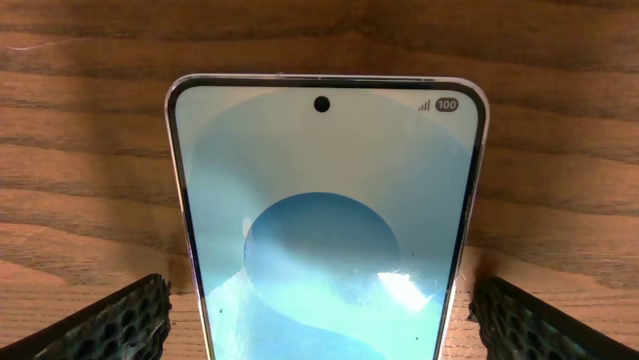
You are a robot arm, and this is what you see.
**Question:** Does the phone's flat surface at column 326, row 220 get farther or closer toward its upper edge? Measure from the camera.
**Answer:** Closer.

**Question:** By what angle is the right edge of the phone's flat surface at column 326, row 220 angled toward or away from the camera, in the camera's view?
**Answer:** Toward by 2°.

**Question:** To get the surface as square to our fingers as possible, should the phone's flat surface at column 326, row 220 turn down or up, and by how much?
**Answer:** Turn it down by 4°.

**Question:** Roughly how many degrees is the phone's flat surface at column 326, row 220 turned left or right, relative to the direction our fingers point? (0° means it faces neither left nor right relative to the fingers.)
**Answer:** Left by 3°.

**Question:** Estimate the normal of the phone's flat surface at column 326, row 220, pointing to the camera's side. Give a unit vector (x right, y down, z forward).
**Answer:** (-0.05, 0.38, -0.92)

